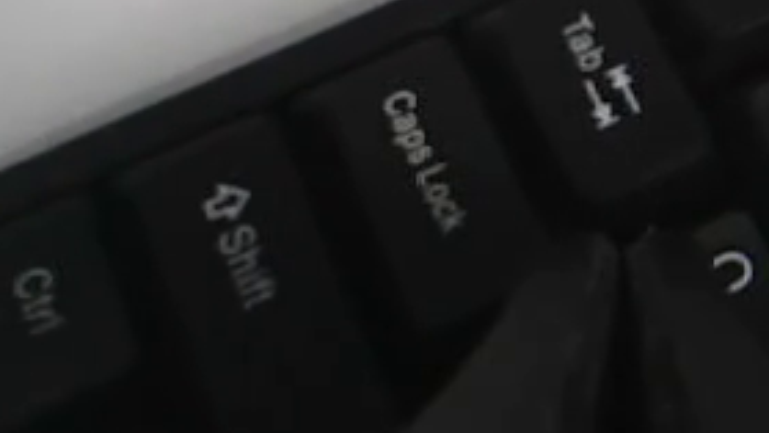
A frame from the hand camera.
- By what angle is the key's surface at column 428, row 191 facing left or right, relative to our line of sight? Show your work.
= Normal (right, down, forward): (-0.15, -0.27, -0.95)
Result: 7 degrees left
